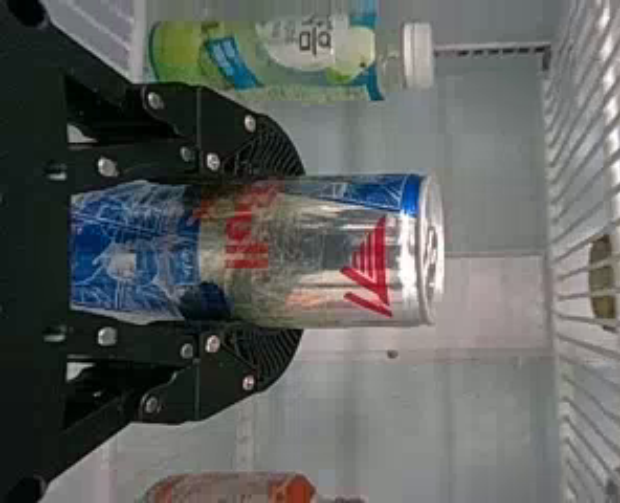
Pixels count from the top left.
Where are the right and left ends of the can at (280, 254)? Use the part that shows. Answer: (443, 252) and (70, 258)
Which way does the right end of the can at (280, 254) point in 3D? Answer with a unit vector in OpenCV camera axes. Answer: x=0.96, y=-0.02, z=-0.28
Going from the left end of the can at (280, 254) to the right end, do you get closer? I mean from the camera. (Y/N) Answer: Y
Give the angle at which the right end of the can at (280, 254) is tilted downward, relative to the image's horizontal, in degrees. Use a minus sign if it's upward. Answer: -1
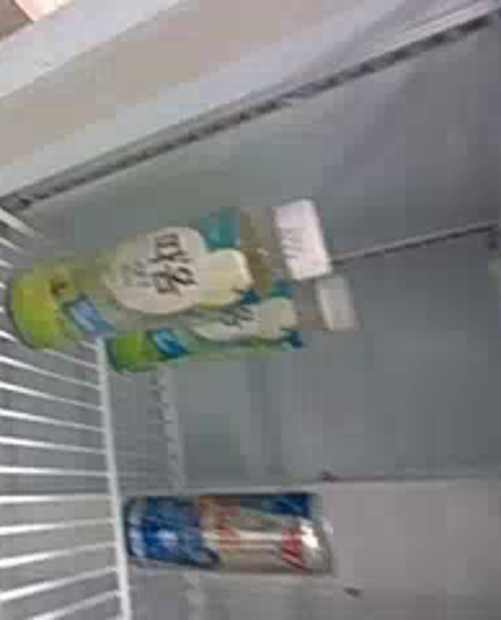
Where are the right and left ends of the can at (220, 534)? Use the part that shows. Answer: (326, 537) and (126, 532)
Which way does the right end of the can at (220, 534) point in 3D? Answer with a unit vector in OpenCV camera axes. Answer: x=0.96, y=-0.21, z=-0.18
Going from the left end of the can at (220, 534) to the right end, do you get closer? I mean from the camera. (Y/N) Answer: Y
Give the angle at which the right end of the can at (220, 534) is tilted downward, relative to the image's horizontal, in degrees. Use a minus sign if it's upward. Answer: 1
